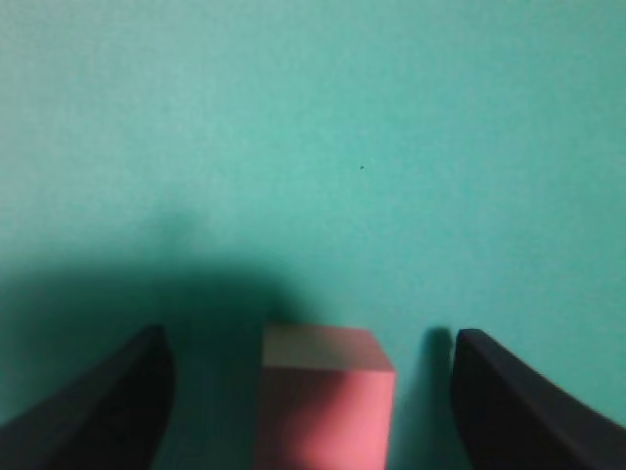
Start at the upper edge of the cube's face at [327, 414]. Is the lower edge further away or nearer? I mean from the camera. further away
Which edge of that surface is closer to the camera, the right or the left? the left edge
